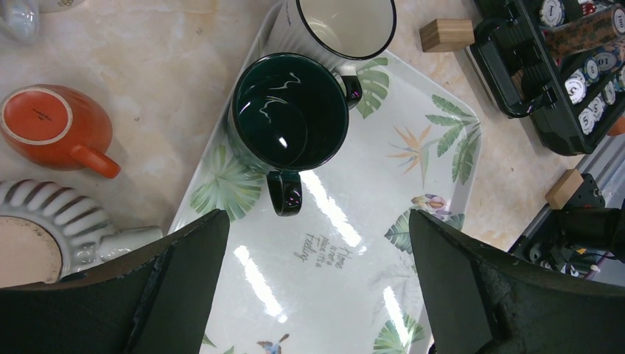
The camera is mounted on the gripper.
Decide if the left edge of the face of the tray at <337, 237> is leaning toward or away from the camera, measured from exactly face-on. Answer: Toward
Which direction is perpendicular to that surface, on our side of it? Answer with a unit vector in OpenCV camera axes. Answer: x=0.37, y=-0.05, z=-0.93
